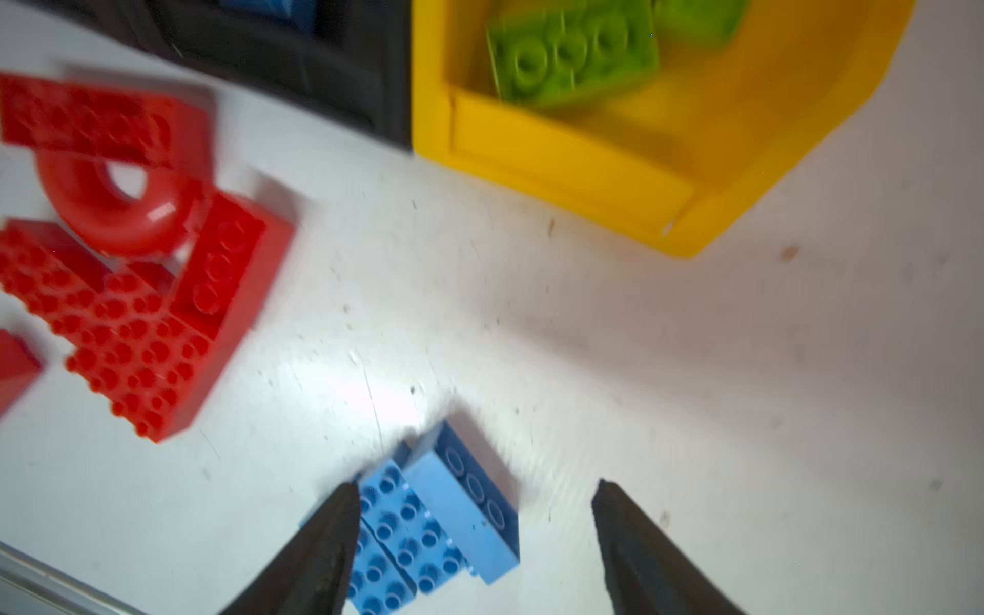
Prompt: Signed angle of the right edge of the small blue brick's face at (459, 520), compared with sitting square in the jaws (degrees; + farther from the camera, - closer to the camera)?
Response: -4

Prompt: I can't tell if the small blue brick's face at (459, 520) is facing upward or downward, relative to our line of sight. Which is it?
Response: Down

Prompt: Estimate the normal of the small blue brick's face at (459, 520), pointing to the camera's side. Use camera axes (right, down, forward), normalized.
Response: [-0.02, 0.13, -0.99]

